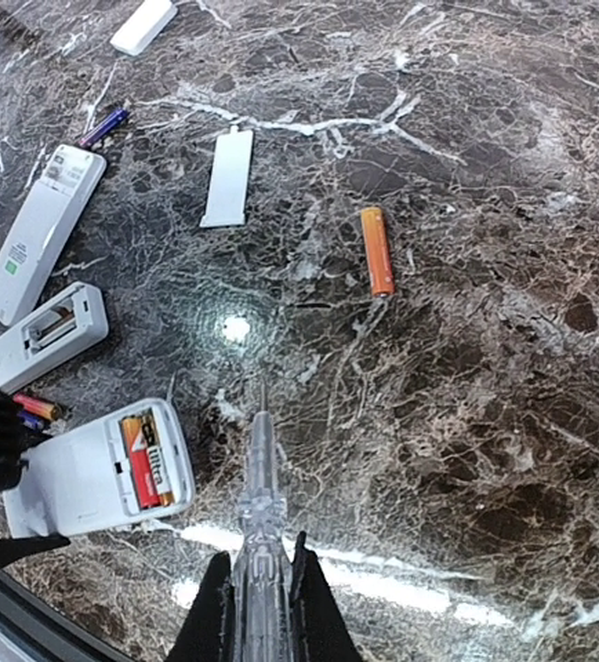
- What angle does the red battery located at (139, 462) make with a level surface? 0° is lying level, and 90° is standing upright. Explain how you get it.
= Ends: lower (151, 507); upper (129, 417)
Axis, upper to lower (right, down, forward): x=0.32, y=0.89, z=-0.33
Up: x=-0.33, y=-0.18, z=-0.93
Result: 3 degrees.
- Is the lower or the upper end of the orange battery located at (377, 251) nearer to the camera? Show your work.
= Ends: lower (384, 296); upper (370, 207)
Axis, upper to lower (right, down, forward): x=0.08, y=0.97, z=-0.21
Result: The lower end.
